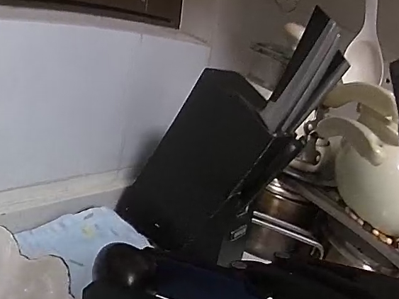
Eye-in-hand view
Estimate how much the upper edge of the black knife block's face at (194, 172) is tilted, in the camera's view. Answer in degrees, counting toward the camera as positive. 9
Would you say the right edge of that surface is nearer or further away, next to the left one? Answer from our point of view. nearer
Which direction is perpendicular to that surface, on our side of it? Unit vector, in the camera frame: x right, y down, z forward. [-0.51, 0.10, -0.85]
